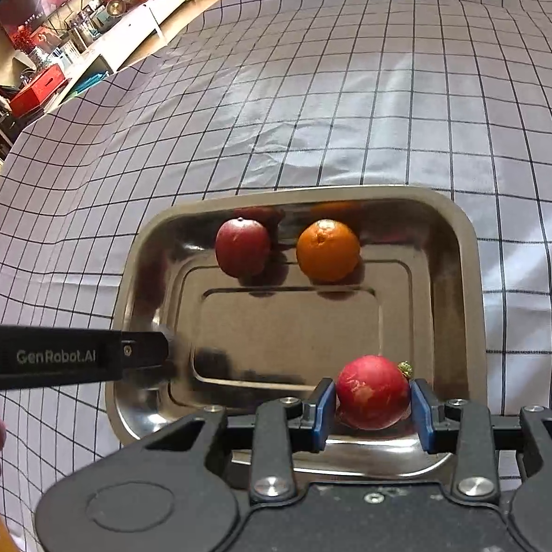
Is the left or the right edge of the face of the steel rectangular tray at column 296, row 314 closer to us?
The right edge
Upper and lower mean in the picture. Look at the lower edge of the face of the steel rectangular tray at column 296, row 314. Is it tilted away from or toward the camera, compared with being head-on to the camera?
Toward the camera
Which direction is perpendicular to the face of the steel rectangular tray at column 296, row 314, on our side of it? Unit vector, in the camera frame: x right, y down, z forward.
(-0.33, -0.36, -0.87)
